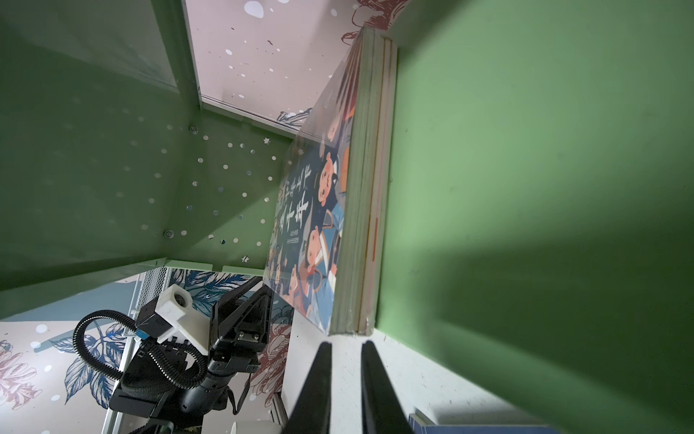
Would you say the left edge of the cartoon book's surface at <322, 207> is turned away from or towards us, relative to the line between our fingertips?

Away

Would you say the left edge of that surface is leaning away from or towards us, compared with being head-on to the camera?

Away

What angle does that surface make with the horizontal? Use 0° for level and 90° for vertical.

4 degrees

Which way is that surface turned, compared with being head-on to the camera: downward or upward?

Up

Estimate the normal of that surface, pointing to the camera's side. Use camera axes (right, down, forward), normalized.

[-0.89, -0.18, -0.42]

